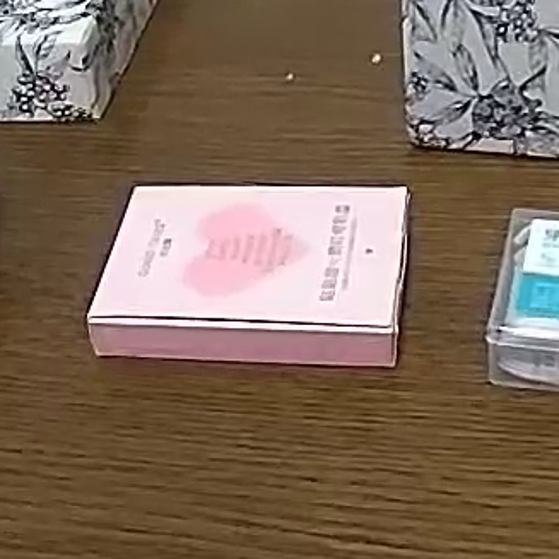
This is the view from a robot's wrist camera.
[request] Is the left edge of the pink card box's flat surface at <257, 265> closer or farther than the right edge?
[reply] farther
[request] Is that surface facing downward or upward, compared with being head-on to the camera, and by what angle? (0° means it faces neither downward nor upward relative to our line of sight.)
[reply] up by 48 deg
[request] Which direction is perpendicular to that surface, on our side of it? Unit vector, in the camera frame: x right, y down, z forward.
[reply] (-0.10, -0.73, -0.67)
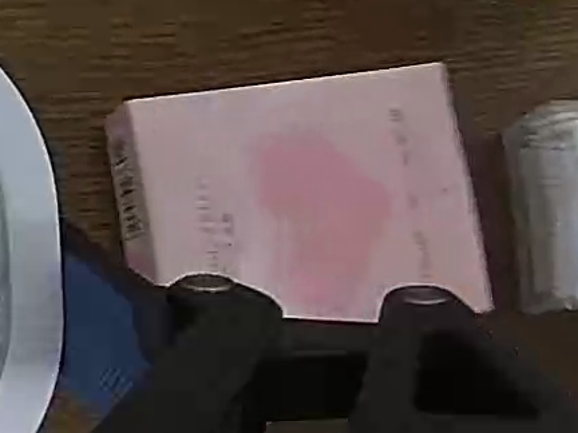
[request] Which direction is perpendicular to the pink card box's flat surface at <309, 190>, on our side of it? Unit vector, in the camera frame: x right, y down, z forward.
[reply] (0.49, -0.19, -0.85)
